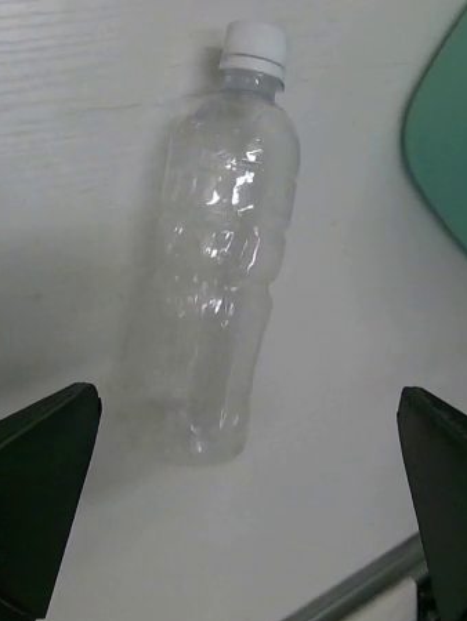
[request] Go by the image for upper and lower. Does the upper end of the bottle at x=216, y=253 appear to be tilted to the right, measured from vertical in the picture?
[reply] Yes
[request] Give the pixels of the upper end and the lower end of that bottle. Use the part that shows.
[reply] x=259, y=22 and x=179, y=462
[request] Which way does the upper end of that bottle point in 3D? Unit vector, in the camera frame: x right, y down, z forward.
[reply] (0.19, -0.97, -0.17)
